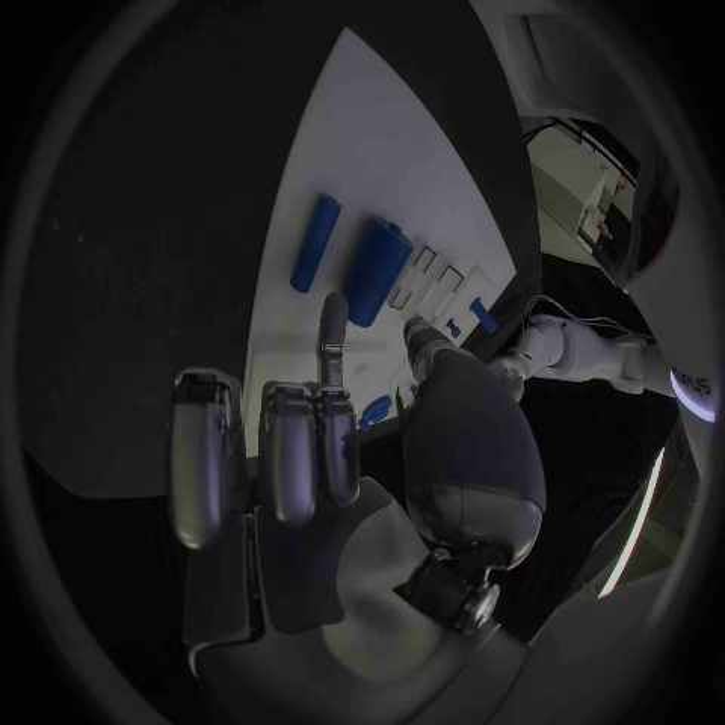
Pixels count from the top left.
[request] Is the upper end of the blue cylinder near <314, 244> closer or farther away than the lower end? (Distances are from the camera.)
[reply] closer
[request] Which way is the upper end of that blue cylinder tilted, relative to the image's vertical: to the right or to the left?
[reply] right
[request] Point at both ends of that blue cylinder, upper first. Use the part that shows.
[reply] <332, 197> and <297, 291>
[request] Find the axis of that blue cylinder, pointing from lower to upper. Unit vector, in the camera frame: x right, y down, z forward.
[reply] [0.50, -0.64, -0.58]
